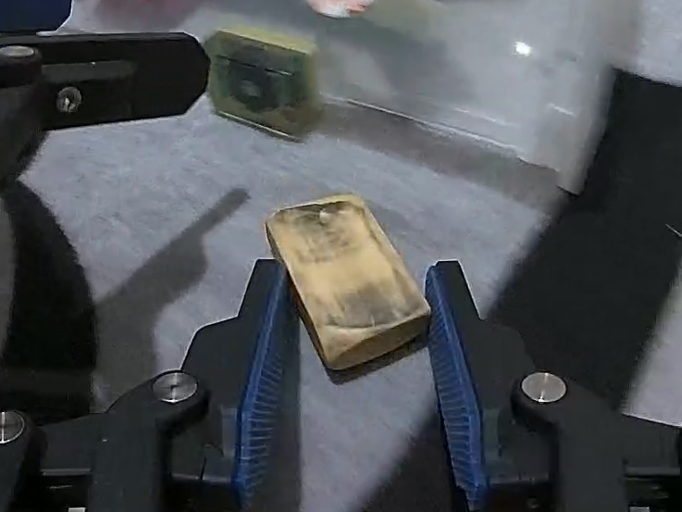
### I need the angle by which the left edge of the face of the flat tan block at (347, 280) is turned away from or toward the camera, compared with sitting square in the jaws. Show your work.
Normal (right, down, forward): x=-0.07, y=-0.57, z=-0.82
Line between the fingertips: x=1.00, y=0.00, z=-0.01
Result: 3° away

